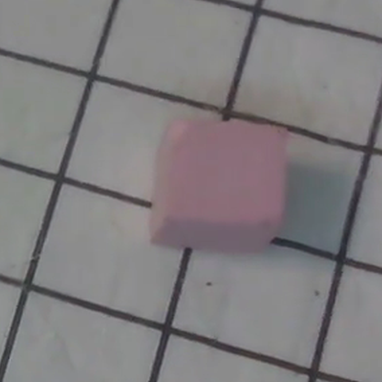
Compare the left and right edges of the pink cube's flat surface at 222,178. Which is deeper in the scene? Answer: Right.
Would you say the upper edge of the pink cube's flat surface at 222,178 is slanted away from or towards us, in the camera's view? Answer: Away.
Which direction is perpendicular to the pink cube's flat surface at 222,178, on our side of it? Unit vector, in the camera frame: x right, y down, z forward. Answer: [0.15, -0.27, -0.95]
